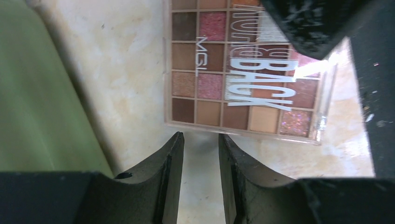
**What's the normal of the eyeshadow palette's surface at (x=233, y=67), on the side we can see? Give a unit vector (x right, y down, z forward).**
(-0.30, 0.25, -0.92)

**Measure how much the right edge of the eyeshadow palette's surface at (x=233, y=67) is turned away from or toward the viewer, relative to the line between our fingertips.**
toward by 17°

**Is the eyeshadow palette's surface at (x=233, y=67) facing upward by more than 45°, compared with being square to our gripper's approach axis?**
no

